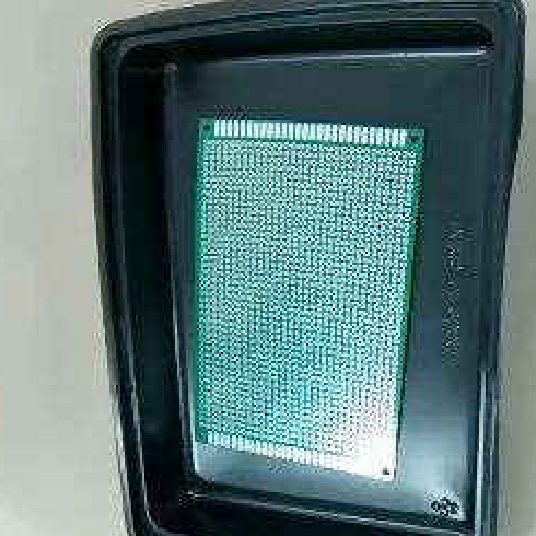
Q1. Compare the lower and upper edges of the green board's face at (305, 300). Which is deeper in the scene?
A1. lower

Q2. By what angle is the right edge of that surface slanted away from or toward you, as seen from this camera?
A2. 23 degrees toward

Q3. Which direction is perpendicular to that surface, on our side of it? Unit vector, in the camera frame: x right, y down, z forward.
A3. [-0.43, 0.13, -0.89]

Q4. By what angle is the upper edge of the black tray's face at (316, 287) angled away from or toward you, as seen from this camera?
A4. 10 degrees toward

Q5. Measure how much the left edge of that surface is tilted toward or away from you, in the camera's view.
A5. 22 degrees away

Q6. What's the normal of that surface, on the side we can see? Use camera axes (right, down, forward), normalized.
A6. [-0.43, 0.14, -0.89]

